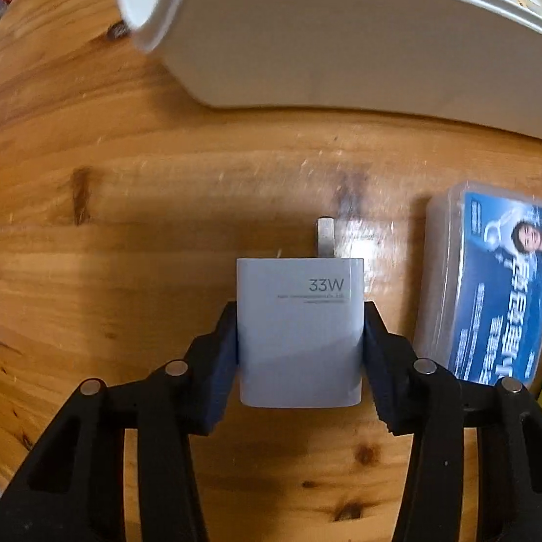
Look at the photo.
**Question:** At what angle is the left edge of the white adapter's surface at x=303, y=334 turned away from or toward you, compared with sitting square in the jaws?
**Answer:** 2 degrees away from me

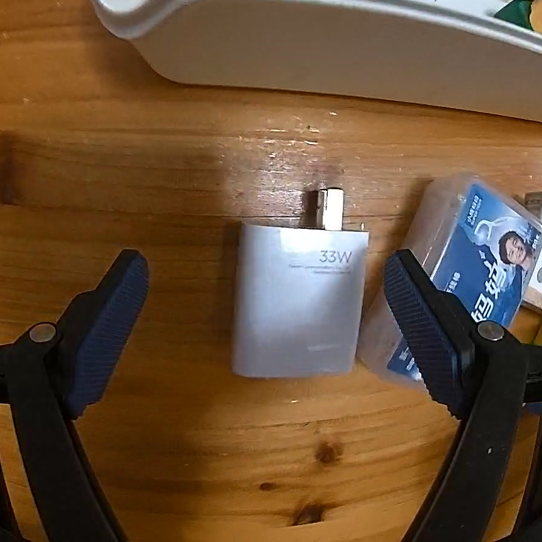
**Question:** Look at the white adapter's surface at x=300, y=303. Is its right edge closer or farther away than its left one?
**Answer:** farther away

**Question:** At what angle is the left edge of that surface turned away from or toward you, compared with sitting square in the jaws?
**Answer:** 7 degrees toward me

